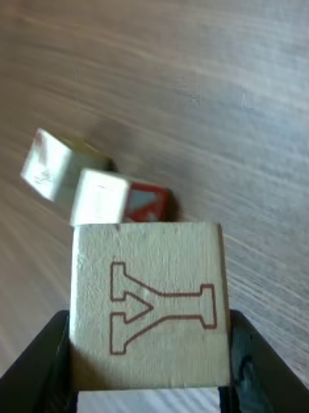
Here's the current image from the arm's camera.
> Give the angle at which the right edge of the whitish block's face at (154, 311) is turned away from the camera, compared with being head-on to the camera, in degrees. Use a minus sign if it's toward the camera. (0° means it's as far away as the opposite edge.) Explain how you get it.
Normal (right, down, forward): [0.04, -0.28, -0.96]
Result: 2
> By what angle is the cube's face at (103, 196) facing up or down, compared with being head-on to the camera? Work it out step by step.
Normal (right, down, forward): [-0.63, -0.07, -0.78]
Result: Up by 7 deg.
